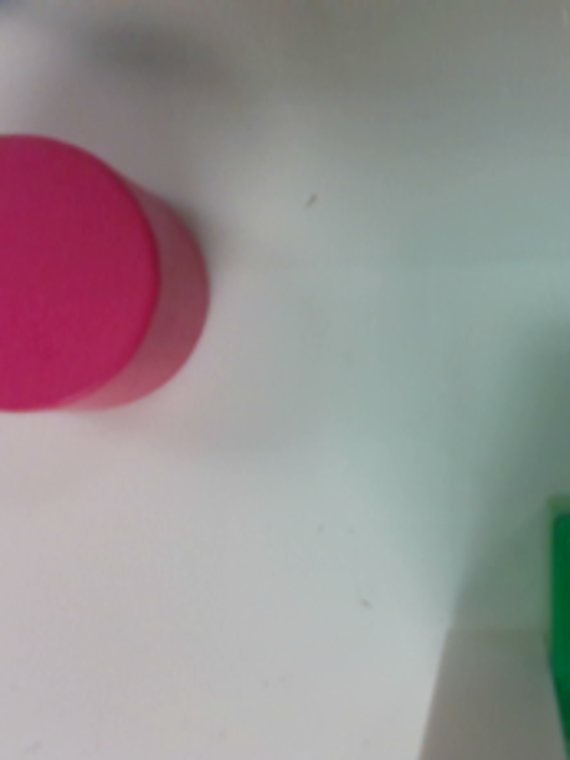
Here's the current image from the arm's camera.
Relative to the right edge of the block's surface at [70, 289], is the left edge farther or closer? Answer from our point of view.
Farther
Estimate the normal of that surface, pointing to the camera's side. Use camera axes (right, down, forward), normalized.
[-0.16, 0.00, -0.99]
